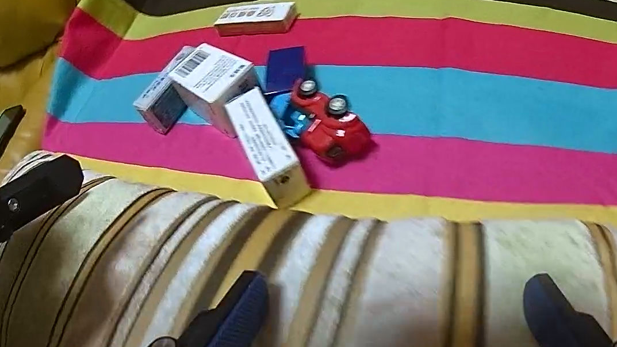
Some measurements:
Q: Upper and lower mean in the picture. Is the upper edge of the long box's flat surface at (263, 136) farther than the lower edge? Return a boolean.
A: True
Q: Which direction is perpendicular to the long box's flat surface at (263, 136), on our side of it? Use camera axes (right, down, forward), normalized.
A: x=-0.25, y=-0.53, z=-0.81
